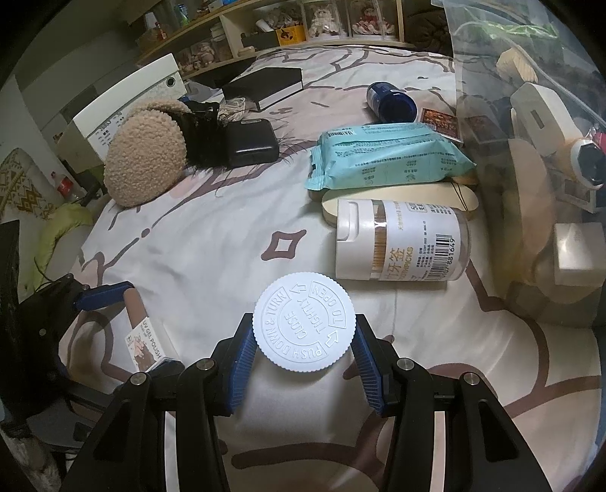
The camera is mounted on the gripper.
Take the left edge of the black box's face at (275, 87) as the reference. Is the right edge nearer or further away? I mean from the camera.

Further away.

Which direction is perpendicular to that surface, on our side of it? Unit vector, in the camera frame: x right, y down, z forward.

[0.76, 0.48, -0.43]

